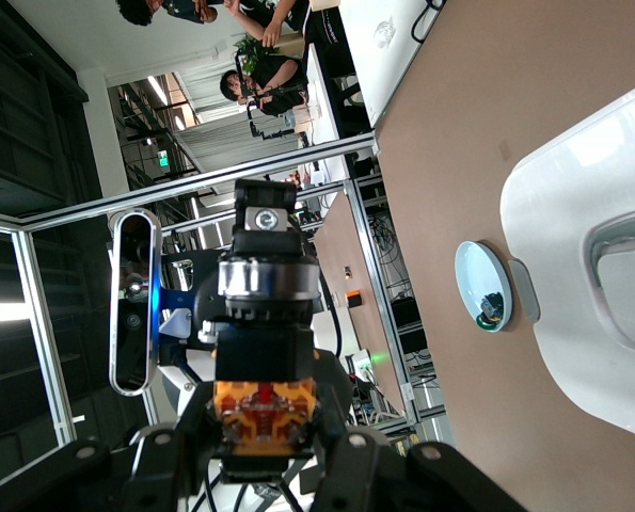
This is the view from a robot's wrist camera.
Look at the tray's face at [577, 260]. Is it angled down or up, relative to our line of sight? down
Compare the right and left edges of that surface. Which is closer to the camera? right
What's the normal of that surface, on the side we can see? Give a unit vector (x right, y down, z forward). [-0.96, 0.24, -0.11]
